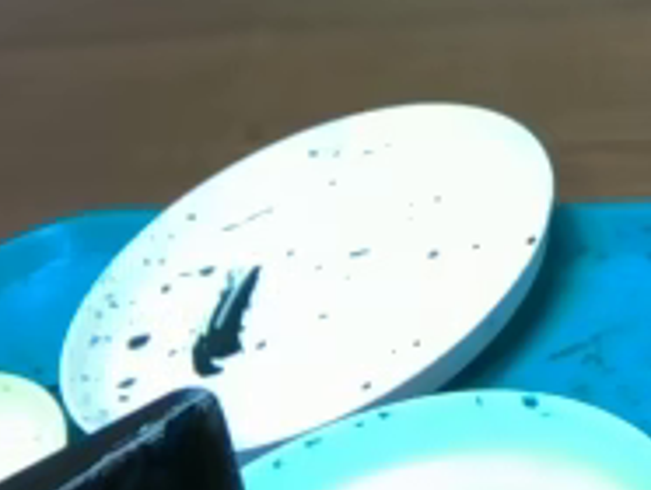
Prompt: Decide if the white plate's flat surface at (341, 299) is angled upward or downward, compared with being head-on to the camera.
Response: Upward.

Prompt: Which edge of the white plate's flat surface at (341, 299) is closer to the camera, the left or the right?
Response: The right edge.

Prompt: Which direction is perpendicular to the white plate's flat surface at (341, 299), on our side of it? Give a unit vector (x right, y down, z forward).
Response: (-0.41, -0.73, -0.55)

